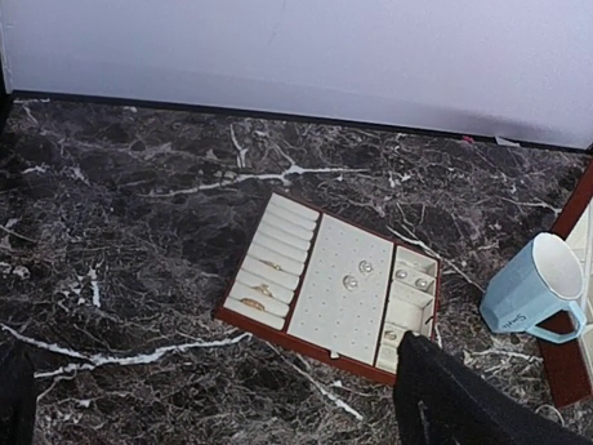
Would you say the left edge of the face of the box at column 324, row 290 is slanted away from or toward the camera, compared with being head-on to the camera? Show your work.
Normal (right, down, forward): x=0.33, y=-0.55, z=-0.77
Result: Toward.

